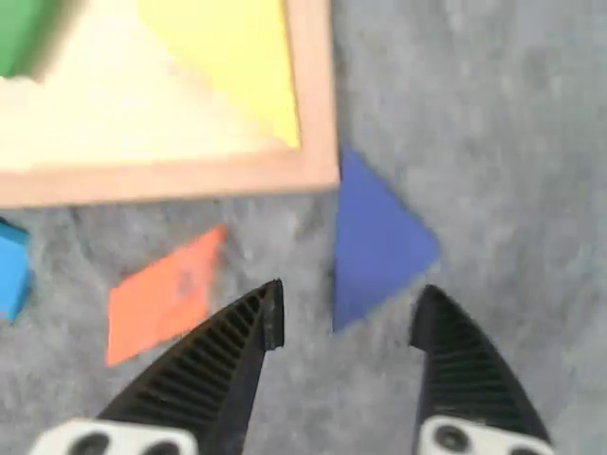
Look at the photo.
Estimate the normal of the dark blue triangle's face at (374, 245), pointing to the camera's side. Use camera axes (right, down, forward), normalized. x=-0.02, y=0.43, z=-0.90
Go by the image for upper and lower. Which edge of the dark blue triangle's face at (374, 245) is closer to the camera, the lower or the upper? the upper edge
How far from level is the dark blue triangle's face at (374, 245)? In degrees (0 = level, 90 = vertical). 1°
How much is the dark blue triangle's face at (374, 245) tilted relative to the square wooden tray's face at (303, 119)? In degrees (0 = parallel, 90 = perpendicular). 6°
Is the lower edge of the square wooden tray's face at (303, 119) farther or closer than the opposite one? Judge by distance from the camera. farther
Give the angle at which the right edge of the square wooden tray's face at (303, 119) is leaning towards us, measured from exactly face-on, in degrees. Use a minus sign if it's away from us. 6
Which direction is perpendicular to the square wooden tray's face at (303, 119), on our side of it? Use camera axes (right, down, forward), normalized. x=-0.10, y=0.50, z=-0.86
